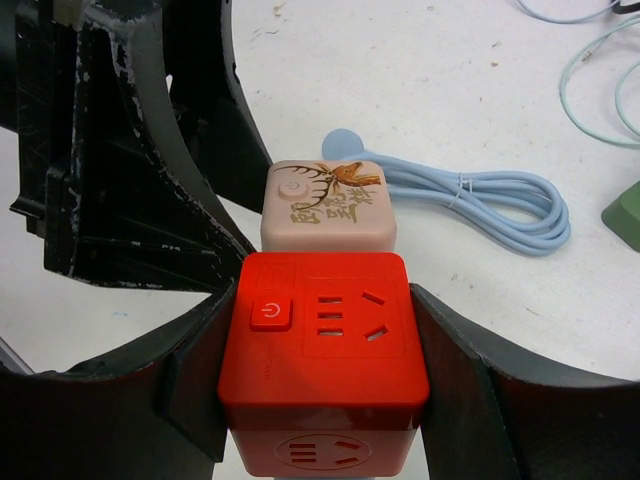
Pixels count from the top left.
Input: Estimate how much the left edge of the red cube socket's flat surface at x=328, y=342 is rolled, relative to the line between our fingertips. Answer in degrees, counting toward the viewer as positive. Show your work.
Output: Normal (right, down, forward): [-0.01, -0.70, -0.71]
Line between the fingertips: [1.00, 0.00, -0.02]
Result: 0
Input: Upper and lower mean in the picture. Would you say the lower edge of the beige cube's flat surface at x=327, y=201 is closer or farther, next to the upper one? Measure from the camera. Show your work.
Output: Normal (right, down, forward): [0.01, -0.69, -0.72]
Result: Closer.
